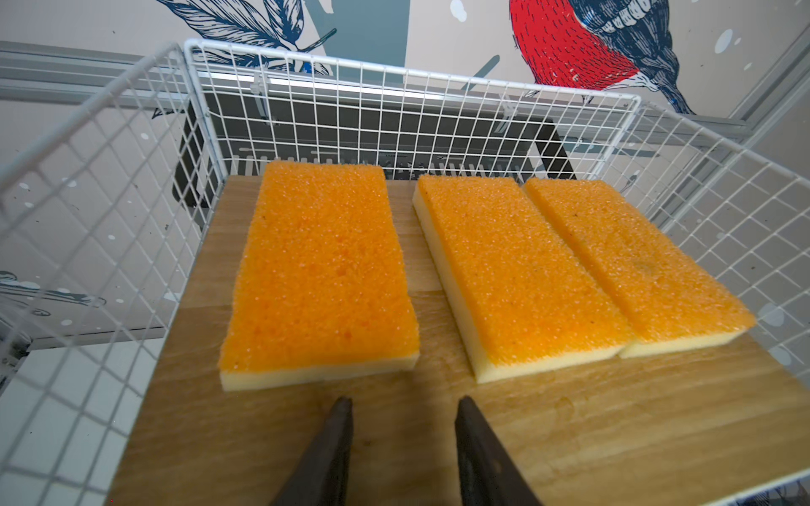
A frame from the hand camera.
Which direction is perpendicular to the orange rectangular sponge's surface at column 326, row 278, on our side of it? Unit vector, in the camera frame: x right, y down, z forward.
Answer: [0.15, -0.67, -0.72]
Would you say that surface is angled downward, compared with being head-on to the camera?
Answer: no
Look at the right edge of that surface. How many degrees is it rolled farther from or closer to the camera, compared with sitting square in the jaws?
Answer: 8° farther
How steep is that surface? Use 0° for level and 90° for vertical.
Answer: 2°
